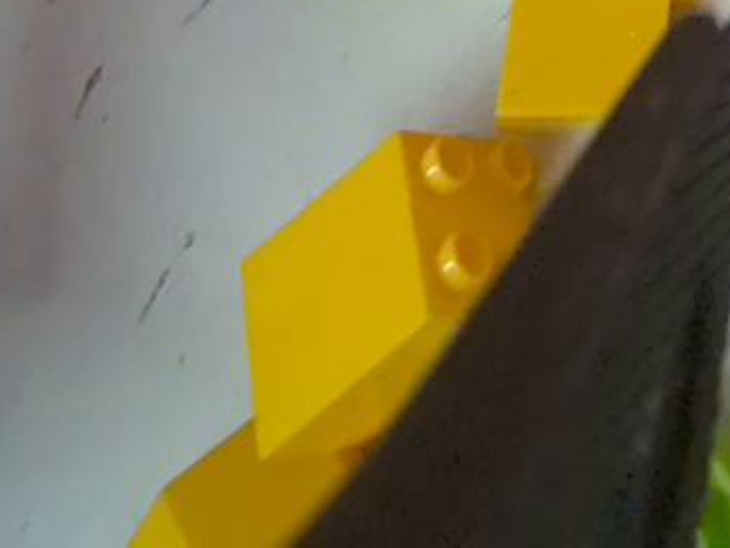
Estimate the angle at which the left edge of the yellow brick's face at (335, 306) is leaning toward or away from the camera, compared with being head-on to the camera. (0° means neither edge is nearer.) Away by 48 deg
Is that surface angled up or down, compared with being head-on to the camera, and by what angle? Up by 4 deg
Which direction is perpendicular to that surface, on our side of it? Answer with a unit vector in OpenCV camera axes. [-0.73, -0.06, -0.68]
